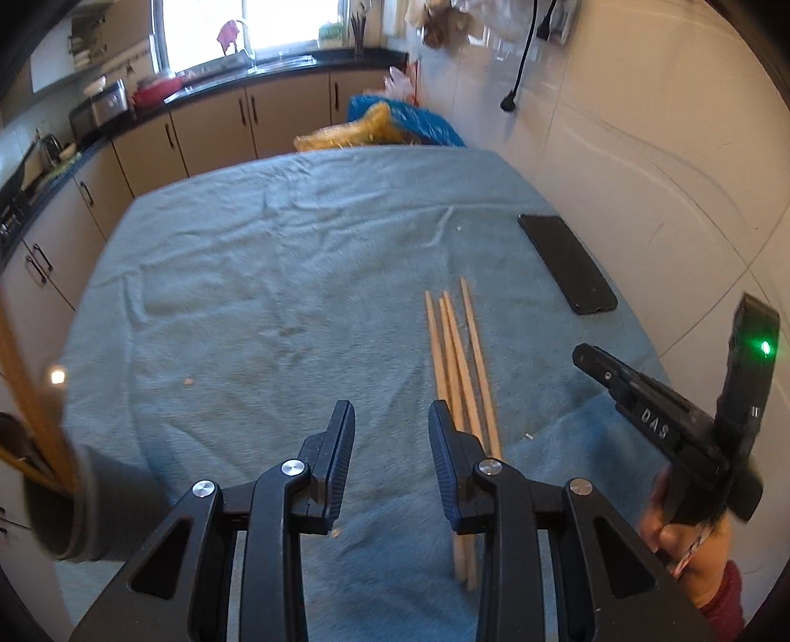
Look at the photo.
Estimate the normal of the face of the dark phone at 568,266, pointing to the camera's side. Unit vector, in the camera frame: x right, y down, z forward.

[0.01, -0.56, -0.83]

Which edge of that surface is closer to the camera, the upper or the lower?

The lower edge

